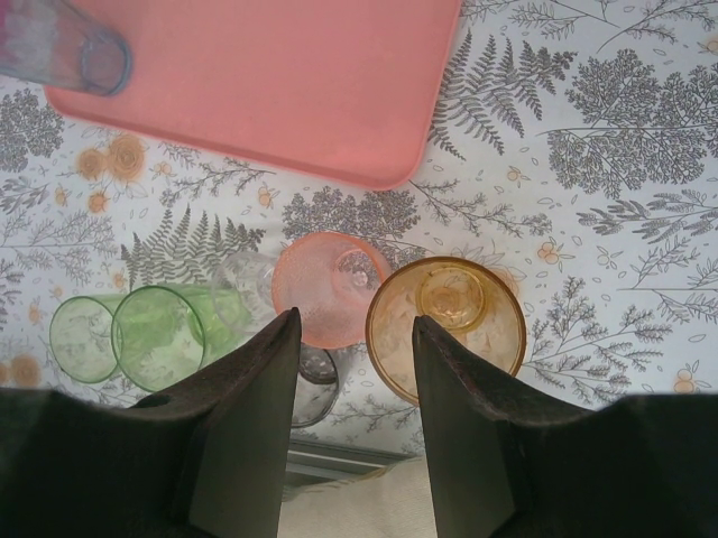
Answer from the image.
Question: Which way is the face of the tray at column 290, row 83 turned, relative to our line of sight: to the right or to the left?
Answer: To the left

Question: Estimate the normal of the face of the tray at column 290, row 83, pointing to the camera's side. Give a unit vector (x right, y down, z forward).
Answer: x=-0.24, y=0.08, z=-0.97

